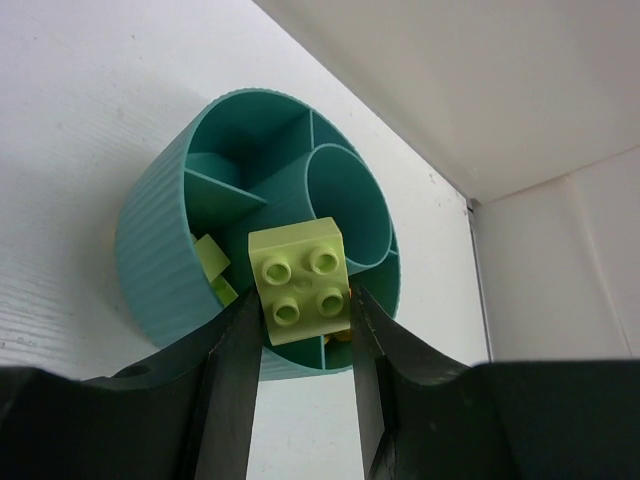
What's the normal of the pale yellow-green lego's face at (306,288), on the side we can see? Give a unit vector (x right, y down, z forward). (0.14, 0.18, -0.97)
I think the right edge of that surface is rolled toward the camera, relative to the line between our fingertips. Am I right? no
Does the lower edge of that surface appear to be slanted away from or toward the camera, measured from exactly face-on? away
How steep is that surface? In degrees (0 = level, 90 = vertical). 48 degrees
